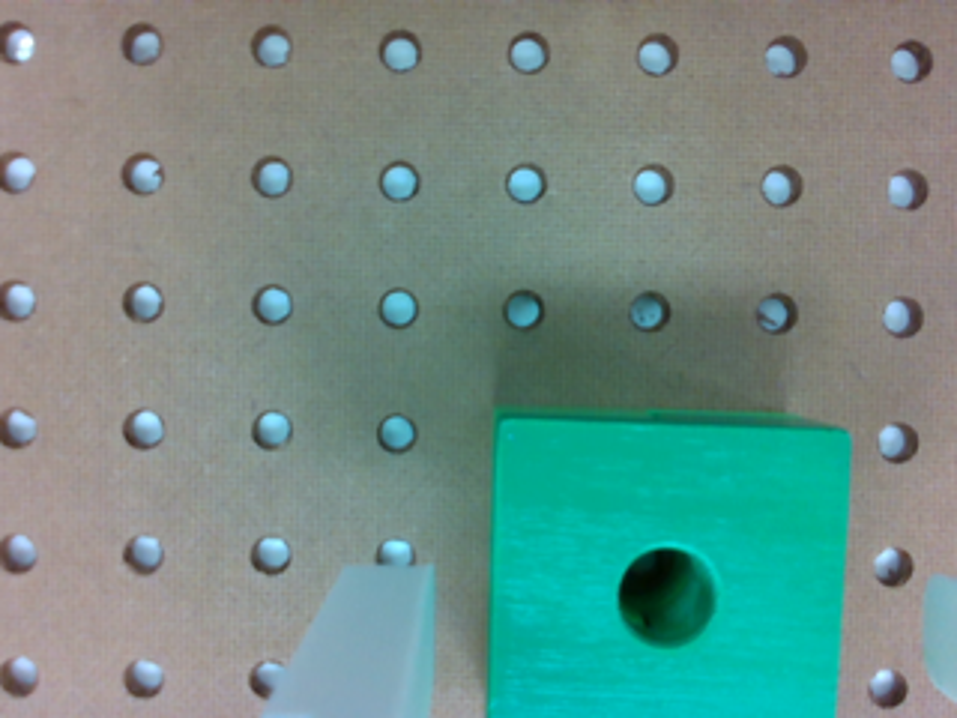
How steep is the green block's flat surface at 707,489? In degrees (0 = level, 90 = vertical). 0 deg.
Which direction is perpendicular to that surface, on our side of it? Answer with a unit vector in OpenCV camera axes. [0.02, 0.05, -1.00]
